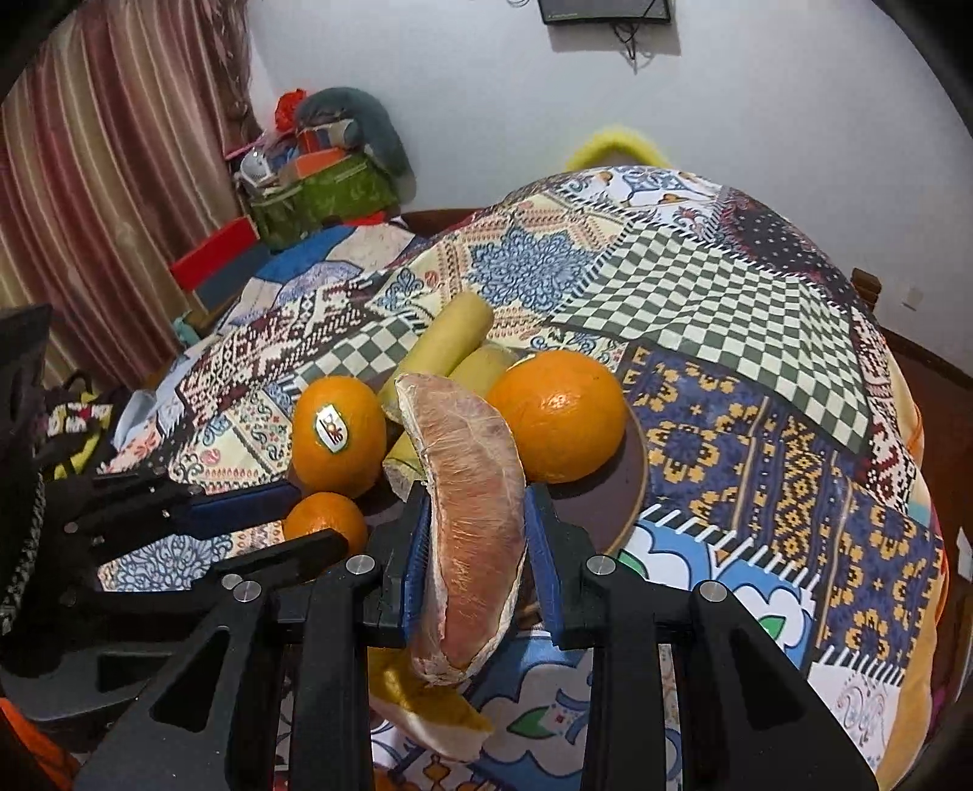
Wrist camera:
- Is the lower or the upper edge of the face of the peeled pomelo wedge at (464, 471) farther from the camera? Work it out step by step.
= Normal (right, down, forward): [0.43, -0.59, -0.68]
Result: upper
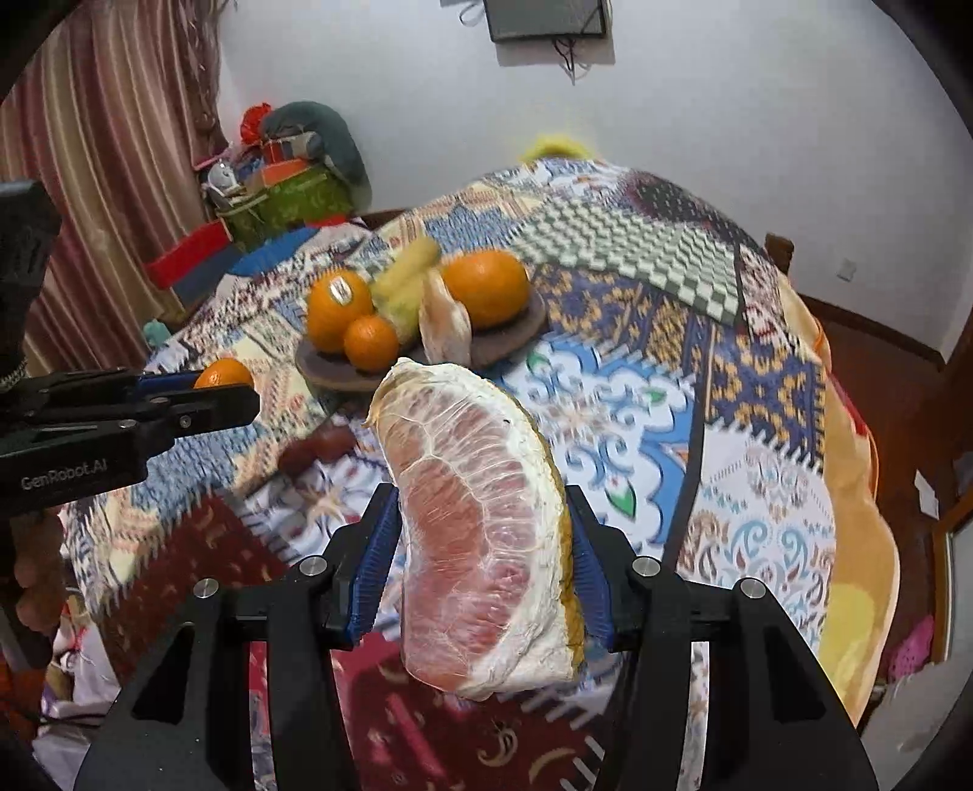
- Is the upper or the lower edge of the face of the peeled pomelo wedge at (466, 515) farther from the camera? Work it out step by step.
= Normal (right, down, forward): [-0.35, -0.53, -0.77]
Result: upper
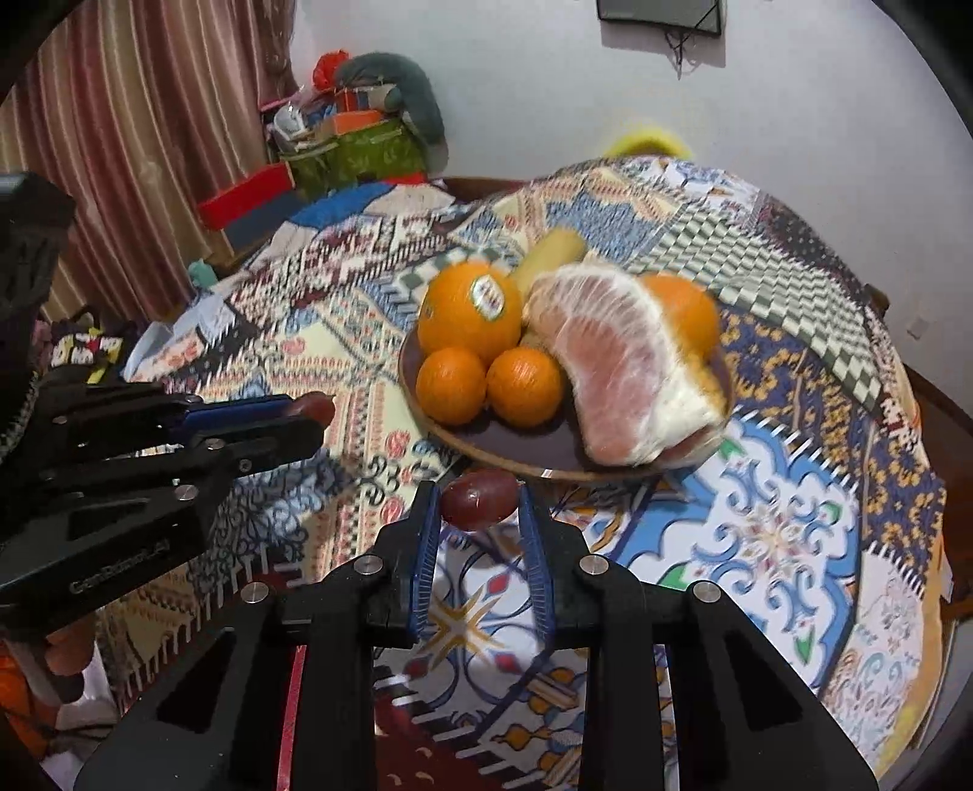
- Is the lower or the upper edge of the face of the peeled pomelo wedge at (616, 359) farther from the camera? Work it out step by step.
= Normal (right, down, forward): [-0.72, -0.35, -0.59]
Result: upper
